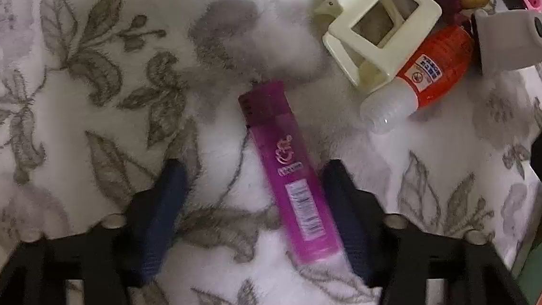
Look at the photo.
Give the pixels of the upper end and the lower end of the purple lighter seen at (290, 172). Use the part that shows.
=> (257, 85) and (323, 258)
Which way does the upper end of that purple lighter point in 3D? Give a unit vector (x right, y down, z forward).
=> (-0.36, -0.93, -0.06)
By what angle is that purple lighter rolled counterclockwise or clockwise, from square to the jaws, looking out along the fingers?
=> 23 deg counterclockwise
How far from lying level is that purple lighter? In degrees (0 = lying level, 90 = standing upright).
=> 0 deg
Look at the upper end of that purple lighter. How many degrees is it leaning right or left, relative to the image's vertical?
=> 21 deg left
